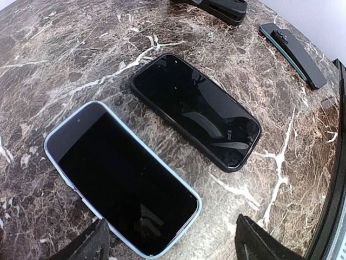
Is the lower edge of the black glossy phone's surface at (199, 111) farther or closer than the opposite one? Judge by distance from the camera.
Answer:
closer
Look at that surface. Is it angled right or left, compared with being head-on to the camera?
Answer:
right
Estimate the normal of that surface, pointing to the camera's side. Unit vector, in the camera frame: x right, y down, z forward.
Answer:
[0.18, -0.37, -0.91]
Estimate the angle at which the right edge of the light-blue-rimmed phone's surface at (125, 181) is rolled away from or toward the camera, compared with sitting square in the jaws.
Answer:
away by 11 degrees
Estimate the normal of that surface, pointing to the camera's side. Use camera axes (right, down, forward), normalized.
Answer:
[0.19, -0.37, -0.91]
